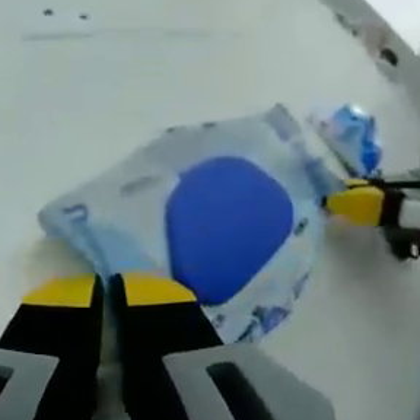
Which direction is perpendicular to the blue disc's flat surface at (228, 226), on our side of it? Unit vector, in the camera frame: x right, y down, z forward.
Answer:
[0.59, -0.35, -0.73]
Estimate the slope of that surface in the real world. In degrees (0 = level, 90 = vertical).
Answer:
4°
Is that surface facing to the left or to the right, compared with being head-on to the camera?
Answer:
To the right
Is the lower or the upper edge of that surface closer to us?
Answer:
The lower edge
